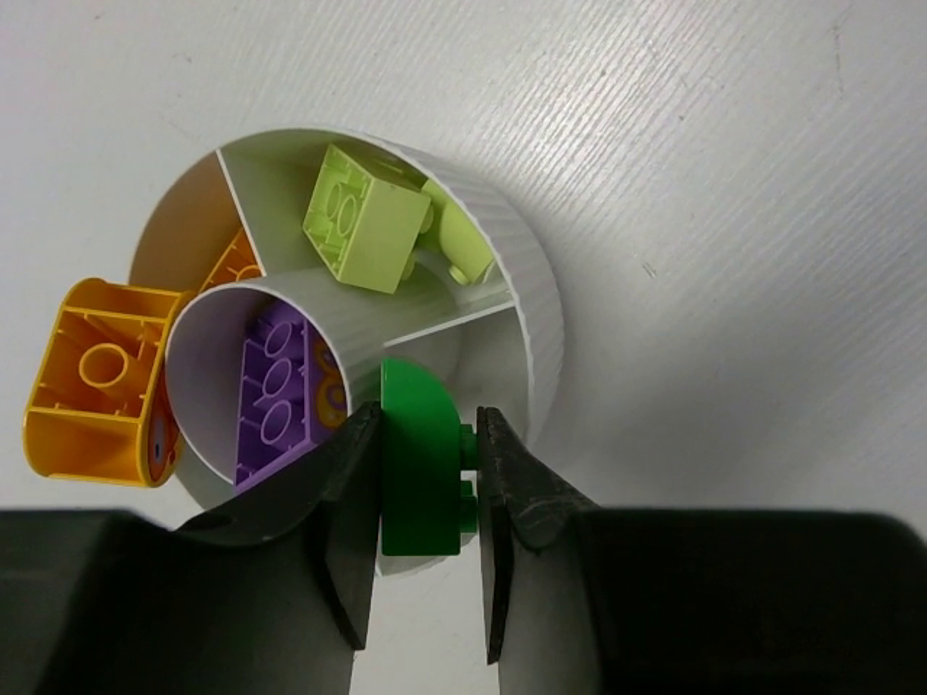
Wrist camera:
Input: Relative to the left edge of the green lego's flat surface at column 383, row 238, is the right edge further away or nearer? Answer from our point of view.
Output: further away
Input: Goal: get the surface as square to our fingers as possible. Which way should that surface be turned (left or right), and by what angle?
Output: turn it 28° left
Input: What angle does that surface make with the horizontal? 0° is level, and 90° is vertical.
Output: 50°
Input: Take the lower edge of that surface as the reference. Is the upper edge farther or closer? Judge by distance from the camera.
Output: closer
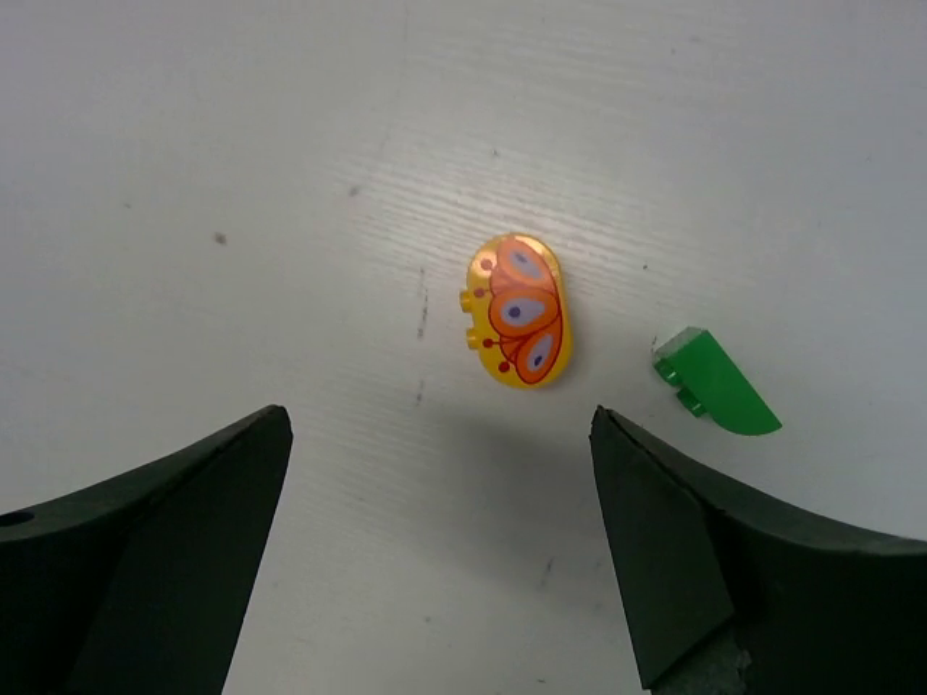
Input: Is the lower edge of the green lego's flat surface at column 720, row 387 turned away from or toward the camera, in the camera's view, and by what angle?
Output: 8° away
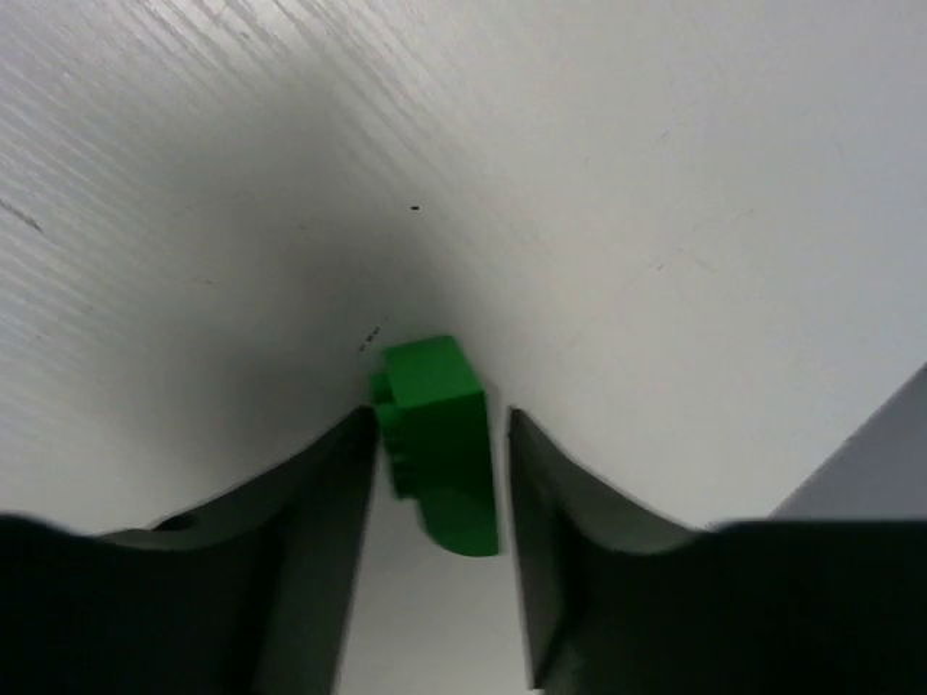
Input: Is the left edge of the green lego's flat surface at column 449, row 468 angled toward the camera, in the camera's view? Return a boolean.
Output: true
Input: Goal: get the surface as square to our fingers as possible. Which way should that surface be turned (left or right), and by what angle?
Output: turn it 16° left
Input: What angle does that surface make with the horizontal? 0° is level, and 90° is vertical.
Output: 3°
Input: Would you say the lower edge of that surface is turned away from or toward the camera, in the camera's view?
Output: away
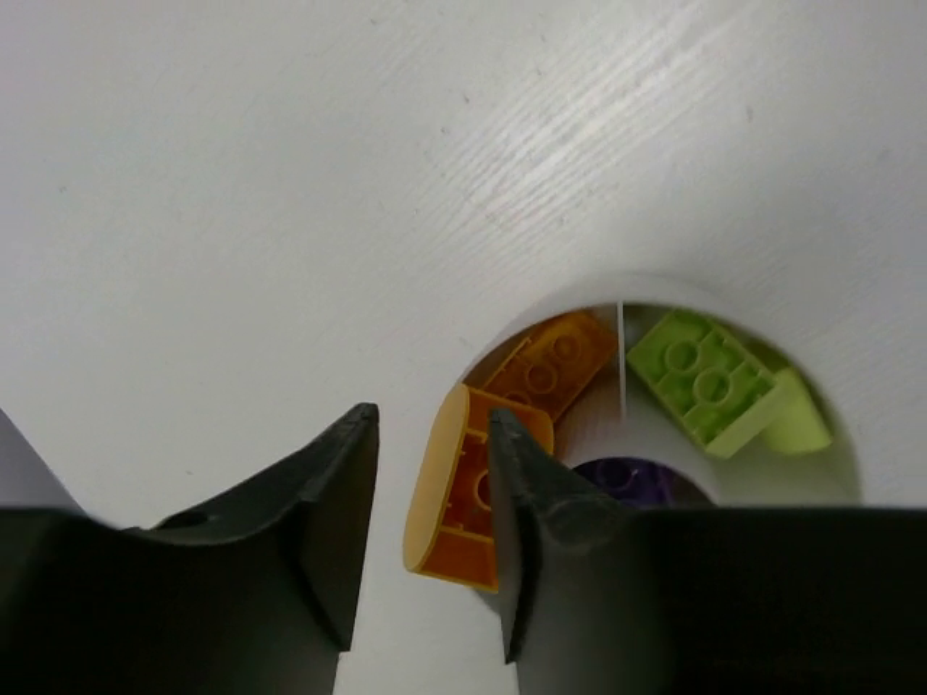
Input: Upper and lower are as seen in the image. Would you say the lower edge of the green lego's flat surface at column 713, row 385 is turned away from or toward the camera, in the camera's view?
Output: toward
